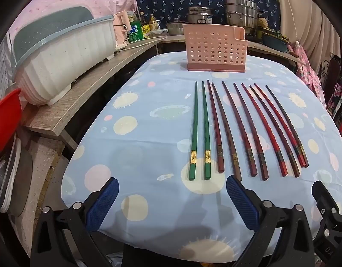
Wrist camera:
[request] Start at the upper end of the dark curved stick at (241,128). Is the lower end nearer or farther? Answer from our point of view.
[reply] Nearer
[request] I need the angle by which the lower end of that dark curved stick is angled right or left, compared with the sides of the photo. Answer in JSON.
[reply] {"direction": "right", "degrees": 19}
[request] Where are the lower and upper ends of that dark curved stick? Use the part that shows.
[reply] (254,176) and (222,81)
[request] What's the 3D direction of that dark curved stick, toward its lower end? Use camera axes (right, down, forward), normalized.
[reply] [-0.09, 0.75, -0.65]
